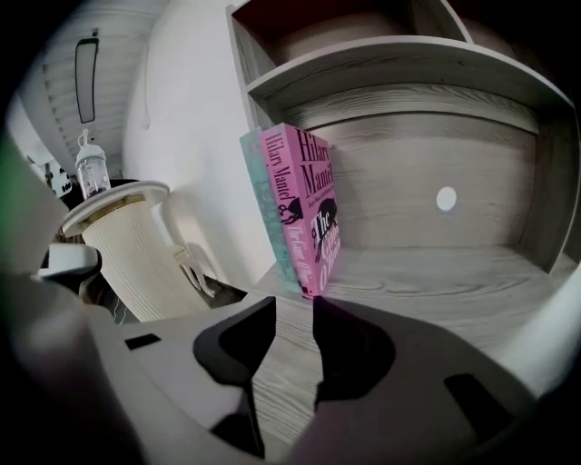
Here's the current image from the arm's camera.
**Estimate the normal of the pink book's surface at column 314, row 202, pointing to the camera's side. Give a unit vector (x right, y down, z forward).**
x=0.85, y=0.03, z=-0.53

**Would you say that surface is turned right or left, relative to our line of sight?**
Right

